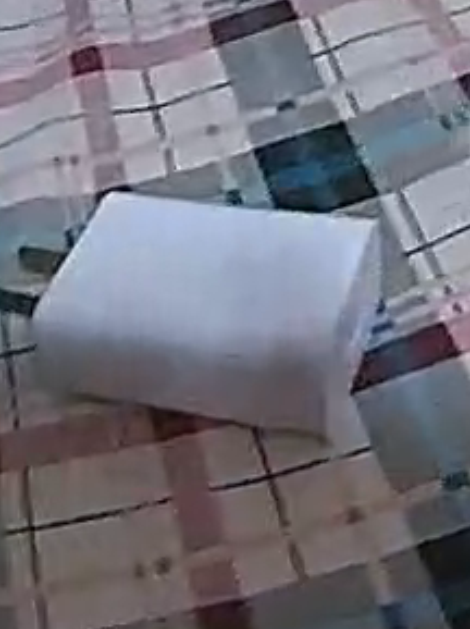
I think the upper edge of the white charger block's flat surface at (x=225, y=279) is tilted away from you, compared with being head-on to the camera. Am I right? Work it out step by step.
Normal (right, down, forward): [-0.10, -0.68, -0.72]
Result: Yes.
